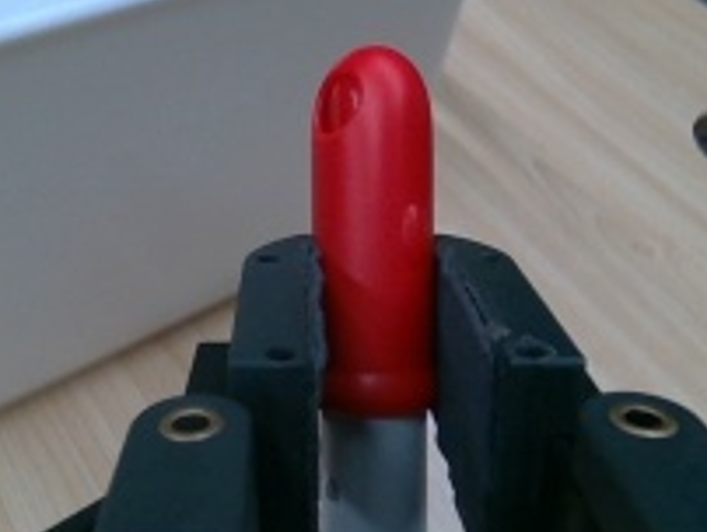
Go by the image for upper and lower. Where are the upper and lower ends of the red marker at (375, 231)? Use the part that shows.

(370, 47) and (380, 415)

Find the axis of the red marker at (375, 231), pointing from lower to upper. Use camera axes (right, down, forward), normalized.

(-0.03, -1.00, -0.01)

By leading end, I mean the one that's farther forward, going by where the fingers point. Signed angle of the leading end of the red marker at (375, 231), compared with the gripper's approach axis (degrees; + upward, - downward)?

71

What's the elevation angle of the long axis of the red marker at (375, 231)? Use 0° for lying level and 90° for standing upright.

36 deg.

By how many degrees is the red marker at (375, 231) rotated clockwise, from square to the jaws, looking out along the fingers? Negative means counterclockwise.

-2

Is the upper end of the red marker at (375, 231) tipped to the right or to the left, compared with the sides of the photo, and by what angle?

To the left by 2 deg.

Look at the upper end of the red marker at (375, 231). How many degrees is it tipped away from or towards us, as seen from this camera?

Away from us by 2 deg.

